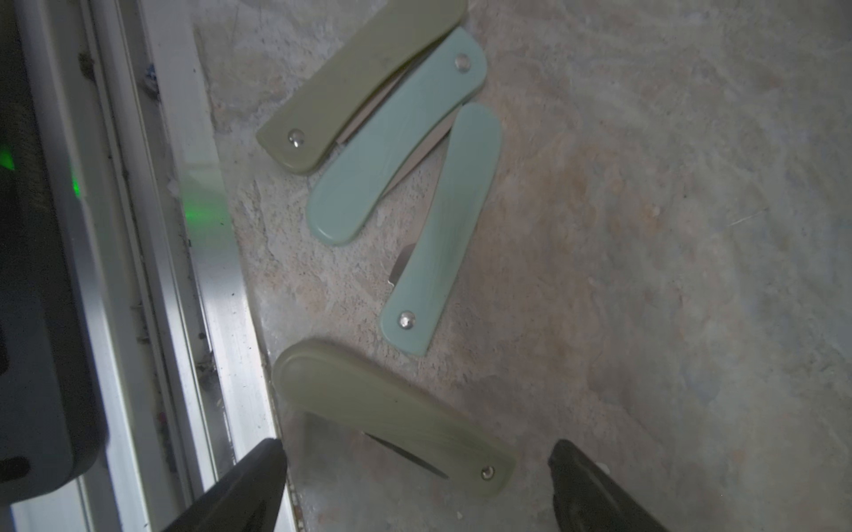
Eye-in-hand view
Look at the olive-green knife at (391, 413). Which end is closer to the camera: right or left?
left
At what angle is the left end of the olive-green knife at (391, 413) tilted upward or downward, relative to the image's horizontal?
up by 29 degrees
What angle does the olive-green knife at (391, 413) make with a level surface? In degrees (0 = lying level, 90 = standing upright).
3 degrees
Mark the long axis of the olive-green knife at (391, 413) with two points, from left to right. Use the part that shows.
(280, 352) and (511, 479)
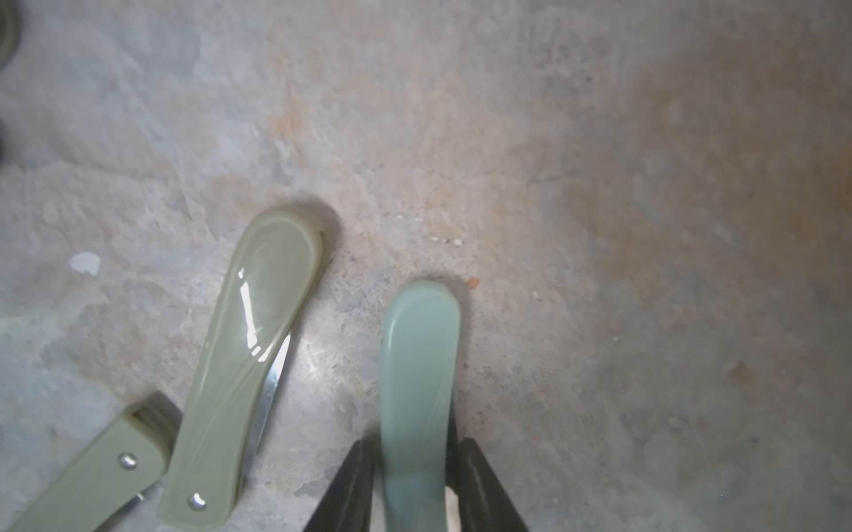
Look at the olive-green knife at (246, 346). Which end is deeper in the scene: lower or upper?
lower
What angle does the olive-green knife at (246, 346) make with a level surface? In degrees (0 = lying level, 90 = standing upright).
3 degrees
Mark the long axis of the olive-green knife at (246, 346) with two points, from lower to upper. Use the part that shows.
(187, 530) and (291, 208)
